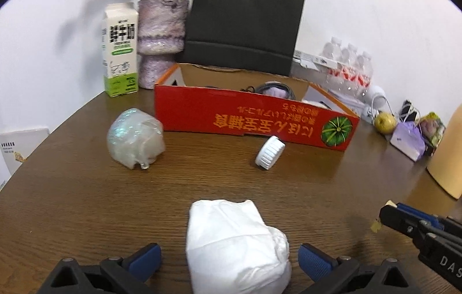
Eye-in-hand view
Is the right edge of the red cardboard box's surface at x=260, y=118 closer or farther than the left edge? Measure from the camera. Farther.
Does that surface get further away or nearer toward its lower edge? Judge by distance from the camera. Further away.
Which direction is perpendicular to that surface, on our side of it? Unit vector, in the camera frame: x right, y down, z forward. (0.07, 0.54, -0.84)
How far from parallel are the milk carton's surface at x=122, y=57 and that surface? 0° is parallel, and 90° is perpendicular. 36°.
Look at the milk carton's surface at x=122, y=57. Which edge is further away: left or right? The right edge.
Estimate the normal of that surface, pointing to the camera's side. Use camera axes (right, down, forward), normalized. (0.65, 0.44, -0.62)
